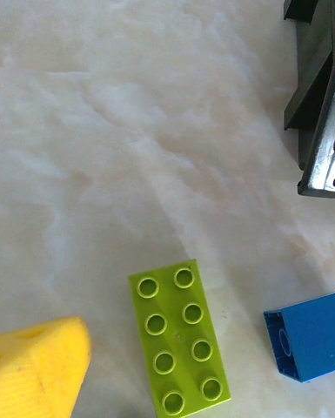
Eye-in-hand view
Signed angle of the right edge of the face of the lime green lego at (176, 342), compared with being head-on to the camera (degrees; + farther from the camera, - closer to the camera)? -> 0
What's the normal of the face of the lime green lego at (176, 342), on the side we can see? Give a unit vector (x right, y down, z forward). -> x=-0.02, y=-0.34, z=-0.94
